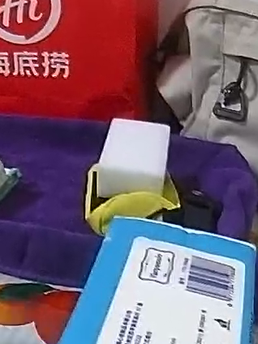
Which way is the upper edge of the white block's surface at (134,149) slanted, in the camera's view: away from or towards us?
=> away from us
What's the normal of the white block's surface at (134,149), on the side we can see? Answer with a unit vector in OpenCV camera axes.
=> (0.05, -0.81, -0.58)
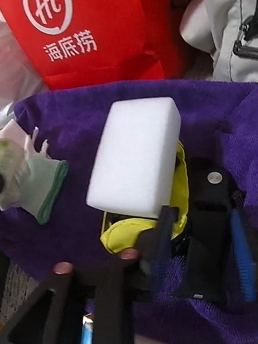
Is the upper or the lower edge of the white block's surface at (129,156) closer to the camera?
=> the lower edge
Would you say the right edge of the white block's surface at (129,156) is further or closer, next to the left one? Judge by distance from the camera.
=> closer
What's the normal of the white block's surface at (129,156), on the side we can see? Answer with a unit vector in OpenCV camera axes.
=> (-0.46, -0.33, -0.83)
